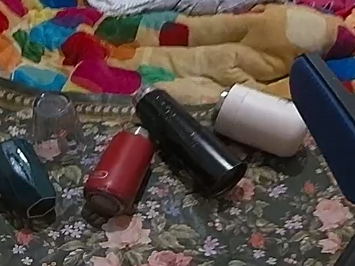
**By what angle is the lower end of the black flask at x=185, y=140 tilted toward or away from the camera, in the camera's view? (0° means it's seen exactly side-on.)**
32 degrees toward

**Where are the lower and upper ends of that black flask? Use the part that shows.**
x=233, y=187 and x=139, y=90

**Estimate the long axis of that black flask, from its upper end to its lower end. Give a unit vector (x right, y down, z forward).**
x=0.57, y=0.62, z=-0.54

